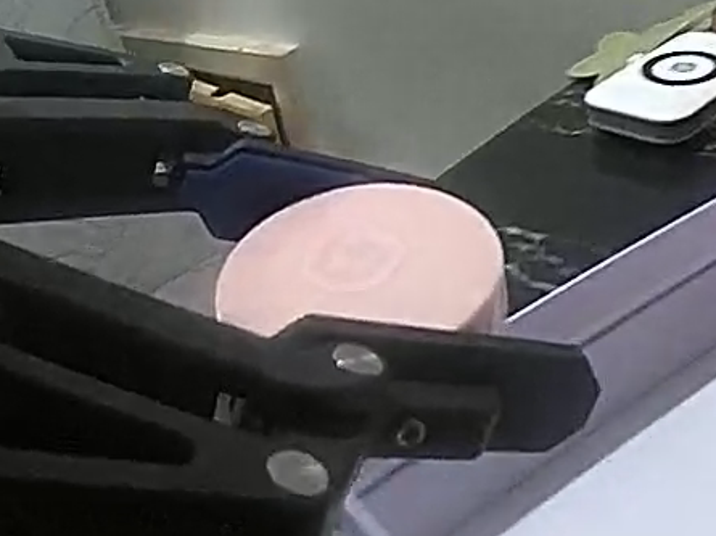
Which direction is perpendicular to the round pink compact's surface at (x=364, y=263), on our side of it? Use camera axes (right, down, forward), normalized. [-0.18, -0.77, -0.61]
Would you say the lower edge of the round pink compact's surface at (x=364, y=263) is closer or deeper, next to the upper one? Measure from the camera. Closer
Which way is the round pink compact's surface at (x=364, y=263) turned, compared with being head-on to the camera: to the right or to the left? Left
